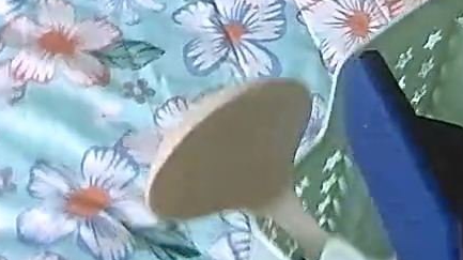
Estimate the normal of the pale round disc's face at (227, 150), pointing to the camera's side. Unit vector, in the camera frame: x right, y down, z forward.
x=0.60, y=0.63, z=-0.49
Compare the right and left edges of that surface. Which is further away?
the right edge
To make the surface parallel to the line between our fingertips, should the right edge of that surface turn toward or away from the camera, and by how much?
turn it toward the camera by 33°
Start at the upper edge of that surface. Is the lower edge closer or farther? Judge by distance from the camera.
farther
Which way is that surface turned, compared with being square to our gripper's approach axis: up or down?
down
